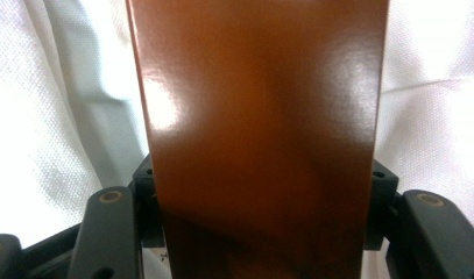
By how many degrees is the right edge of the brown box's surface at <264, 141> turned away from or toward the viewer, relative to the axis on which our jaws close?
toward by 4°
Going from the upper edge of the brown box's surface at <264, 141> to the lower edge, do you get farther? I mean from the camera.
yes
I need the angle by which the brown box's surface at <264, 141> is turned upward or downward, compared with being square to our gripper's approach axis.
0°
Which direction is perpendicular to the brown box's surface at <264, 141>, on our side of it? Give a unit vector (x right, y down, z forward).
x=-0.03, y=0.31, z=-0.95
